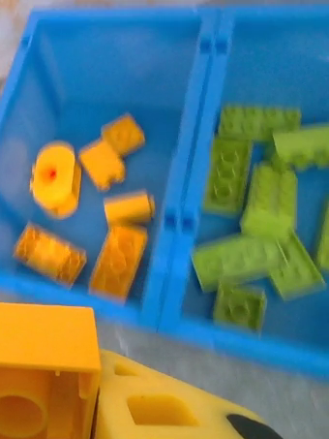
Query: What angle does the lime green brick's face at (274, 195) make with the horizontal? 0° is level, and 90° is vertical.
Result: 22 deg
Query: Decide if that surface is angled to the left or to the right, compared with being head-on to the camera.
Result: right
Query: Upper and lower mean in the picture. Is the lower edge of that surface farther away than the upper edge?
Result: no
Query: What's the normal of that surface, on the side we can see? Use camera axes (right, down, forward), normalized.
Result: (0.14, -0.65, -0.75)
